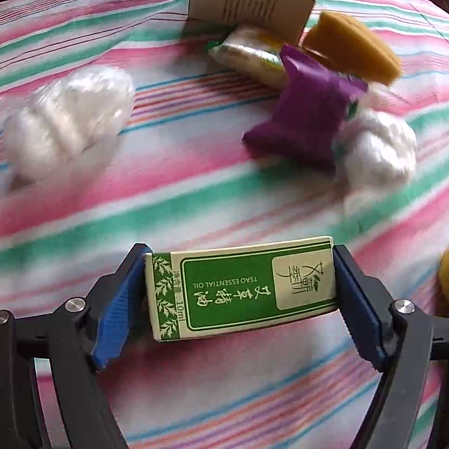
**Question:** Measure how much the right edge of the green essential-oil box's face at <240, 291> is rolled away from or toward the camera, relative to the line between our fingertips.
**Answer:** away by 10 degrees

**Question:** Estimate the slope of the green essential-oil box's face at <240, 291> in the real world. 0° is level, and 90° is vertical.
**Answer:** 5 degrees

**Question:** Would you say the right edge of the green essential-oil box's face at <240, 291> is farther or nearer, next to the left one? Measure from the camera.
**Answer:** farther

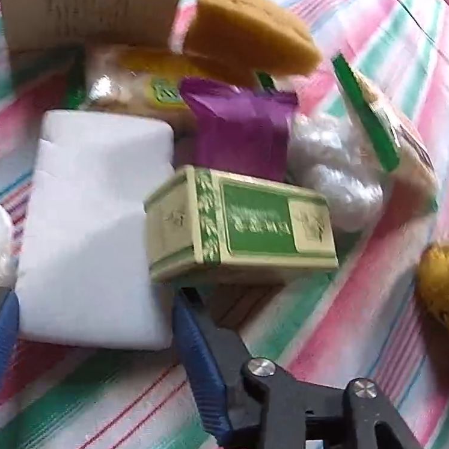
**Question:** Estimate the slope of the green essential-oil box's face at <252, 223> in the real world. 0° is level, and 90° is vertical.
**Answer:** 16 degrees

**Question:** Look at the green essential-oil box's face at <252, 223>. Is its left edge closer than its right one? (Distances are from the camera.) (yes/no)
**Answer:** yes

